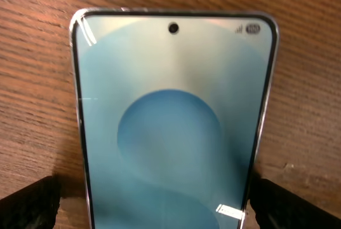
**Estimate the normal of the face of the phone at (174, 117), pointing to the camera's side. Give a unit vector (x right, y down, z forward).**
(0.06, 0.28, -0.96)

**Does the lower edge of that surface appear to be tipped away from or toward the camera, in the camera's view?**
away

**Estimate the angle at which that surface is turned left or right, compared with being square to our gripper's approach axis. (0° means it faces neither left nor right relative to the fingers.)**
right by 1°

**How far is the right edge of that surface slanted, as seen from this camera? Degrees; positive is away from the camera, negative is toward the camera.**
5

